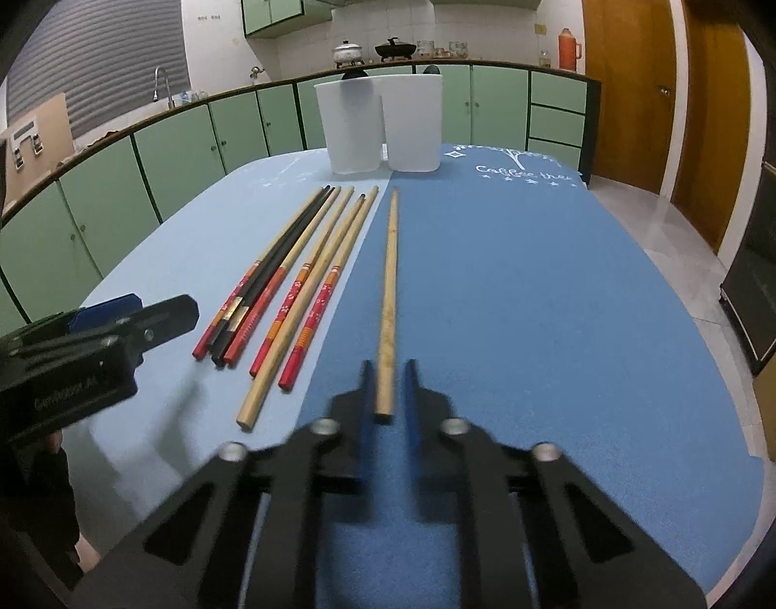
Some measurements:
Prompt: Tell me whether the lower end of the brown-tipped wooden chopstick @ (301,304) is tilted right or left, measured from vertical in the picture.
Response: left

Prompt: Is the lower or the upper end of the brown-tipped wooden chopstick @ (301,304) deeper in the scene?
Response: upper

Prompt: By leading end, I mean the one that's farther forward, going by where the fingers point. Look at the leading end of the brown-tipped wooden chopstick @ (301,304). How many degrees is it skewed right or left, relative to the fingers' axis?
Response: right by 10°

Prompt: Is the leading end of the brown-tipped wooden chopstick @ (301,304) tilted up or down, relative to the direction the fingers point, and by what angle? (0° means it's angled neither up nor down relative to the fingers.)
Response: up by 27°

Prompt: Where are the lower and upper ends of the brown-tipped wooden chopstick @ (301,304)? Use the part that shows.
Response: (242,428) and (371,185)

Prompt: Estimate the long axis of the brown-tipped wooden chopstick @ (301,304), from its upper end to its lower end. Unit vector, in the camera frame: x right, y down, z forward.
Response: x=-0.16, y=0.67, z=-0.72

